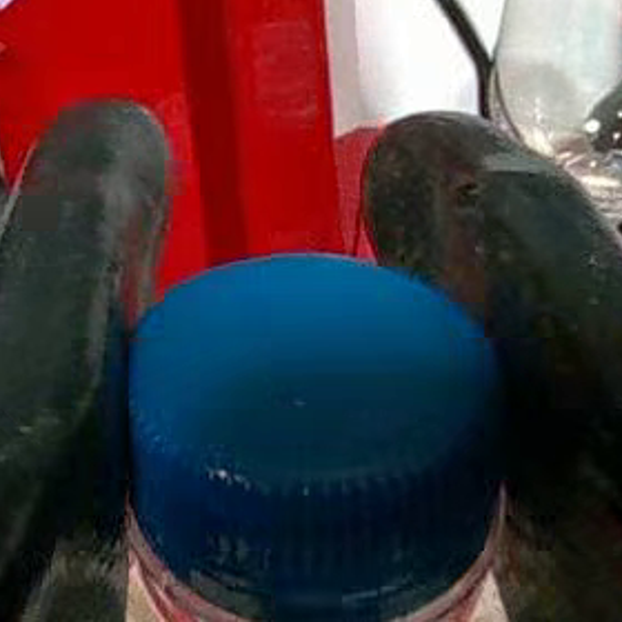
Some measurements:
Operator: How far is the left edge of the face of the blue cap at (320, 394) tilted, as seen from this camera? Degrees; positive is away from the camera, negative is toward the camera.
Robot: -5
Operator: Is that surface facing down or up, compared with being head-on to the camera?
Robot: up
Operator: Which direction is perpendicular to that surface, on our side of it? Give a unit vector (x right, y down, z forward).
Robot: [0.05, -0.72, -0.70]
